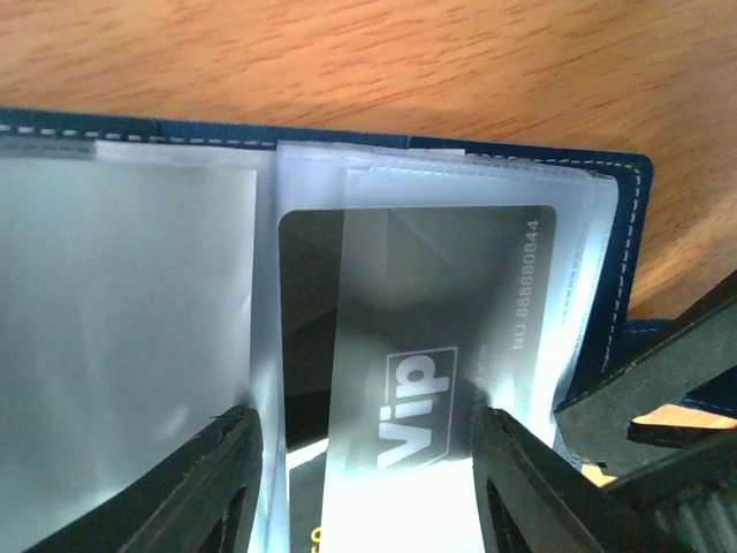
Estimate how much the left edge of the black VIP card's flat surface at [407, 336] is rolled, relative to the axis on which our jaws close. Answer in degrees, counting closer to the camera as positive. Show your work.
Normal (right, down, forward): x=0.29, y=0.25, z=-0.92
Line between the fingertips: x=1.00, y=0.01, z=-0.01
Result: 17

